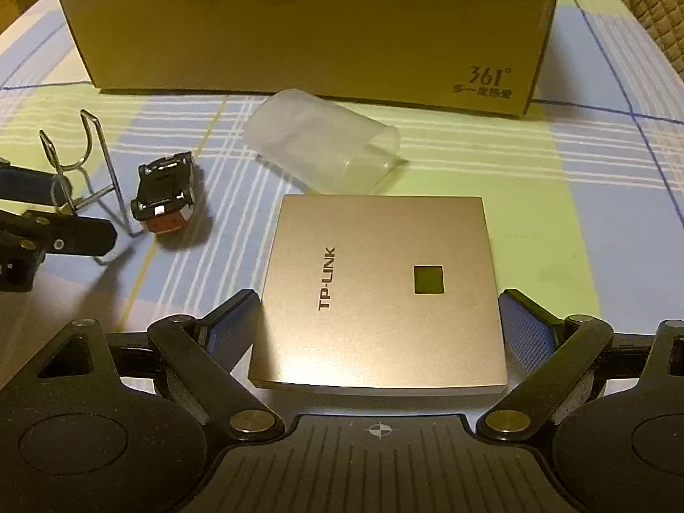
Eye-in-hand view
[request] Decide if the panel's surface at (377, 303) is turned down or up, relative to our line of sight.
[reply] Up.
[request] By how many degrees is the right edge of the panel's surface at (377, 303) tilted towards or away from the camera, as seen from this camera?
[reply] Towards by 1 degree.
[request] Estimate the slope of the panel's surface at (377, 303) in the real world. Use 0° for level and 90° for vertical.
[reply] 2 degrees.
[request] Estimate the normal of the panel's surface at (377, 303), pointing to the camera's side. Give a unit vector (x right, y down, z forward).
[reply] x=-0.08, y=-0.55, z=-0.83
